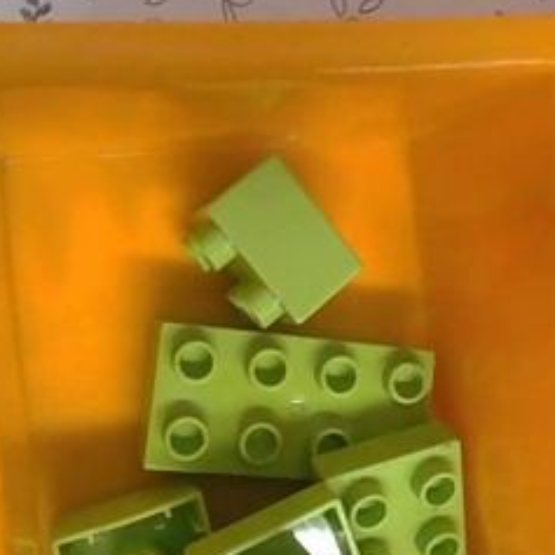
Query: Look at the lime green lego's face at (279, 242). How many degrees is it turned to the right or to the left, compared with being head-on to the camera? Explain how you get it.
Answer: Normal (right, down, forward): x=0.21, y=-0.03, z=-0.98
Result: 12° right
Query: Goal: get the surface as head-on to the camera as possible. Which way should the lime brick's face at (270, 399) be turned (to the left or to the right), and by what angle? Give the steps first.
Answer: Normal (right, down, forward): x=0.19, y=-0.05, z=-0.98
Result: turn it 11° left
